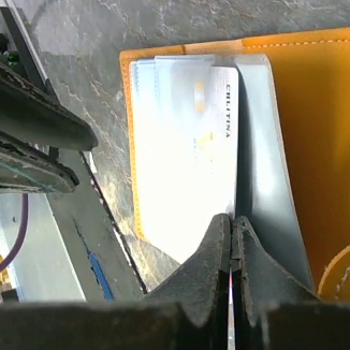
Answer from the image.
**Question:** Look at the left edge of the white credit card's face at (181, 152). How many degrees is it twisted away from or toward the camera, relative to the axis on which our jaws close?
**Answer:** 57 deg away from the camera

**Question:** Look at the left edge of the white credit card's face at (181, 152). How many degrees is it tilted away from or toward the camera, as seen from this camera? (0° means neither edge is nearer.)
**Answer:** 64 deg away from the camera

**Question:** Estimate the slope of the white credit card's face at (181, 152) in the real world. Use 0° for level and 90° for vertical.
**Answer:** 4 deg

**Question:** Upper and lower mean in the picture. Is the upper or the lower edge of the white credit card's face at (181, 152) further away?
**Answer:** the lower edge

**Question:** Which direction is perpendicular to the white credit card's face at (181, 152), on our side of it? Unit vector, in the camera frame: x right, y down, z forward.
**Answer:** x=-0.90, y=0.14, z=-0.41

